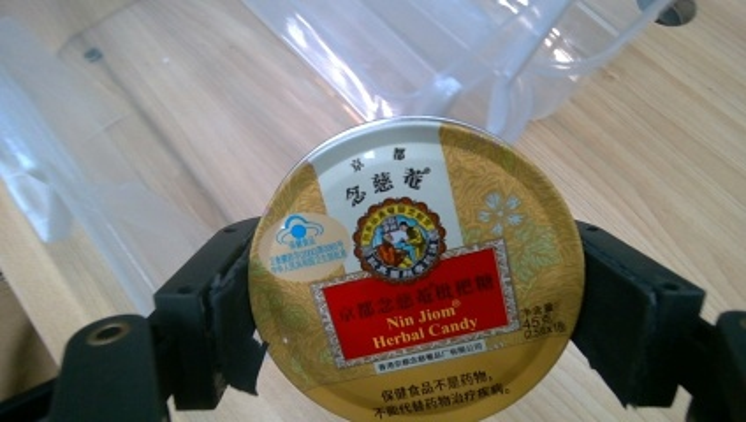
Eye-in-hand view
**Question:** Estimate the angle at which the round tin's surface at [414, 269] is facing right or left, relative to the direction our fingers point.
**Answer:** Left by 1 degree.

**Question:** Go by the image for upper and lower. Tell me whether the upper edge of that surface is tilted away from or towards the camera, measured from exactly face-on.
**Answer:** Towards the camera.

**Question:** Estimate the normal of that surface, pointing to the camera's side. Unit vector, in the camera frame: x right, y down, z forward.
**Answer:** x=-0.02, y=0.23, z=-0.97

